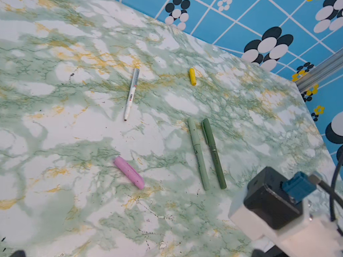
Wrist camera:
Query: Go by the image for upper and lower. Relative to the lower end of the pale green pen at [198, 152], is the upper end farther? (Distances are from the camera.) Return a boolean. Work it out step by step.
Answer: Ends: upper [190, 117]; lower [207, 189]
Axis, lower to upper (right, down, forward): [-0.18, -0.88, 0.43]
Result: true
